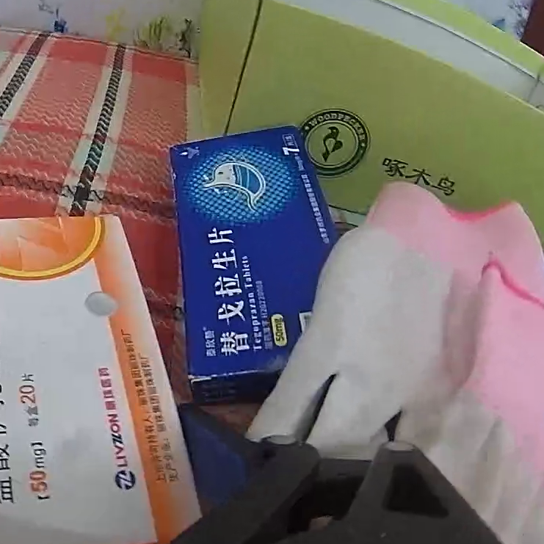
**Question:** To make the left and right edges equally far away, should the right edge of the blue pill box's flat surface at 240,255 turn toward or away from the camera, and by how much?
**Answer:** Turn it away from the camera by 4 degrees.

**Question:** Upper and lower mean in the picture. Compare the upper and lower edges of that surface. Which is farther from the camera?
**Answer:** The upper edge.

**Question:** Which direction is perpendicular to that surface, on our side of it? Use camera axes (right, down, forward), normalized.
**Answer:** (0.00, -0.64, -0.77)

